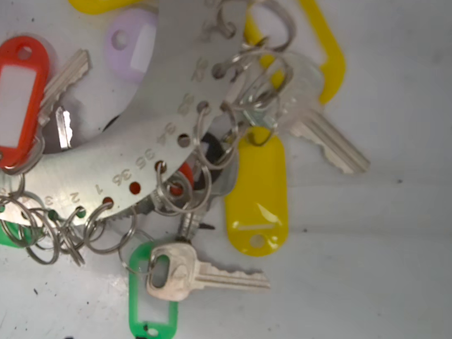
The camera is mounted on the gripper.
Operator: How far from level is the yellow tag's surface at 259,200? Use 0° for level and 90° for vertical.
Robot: 3 deg
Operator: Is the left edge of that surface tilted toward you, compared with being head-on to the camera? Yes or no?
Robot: yes
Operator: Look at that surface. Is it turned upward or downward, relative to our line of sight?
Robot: down
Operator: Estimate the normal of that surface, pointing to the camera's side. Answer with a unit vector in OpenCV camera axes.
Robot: (0.23, 0.14, -0.96)
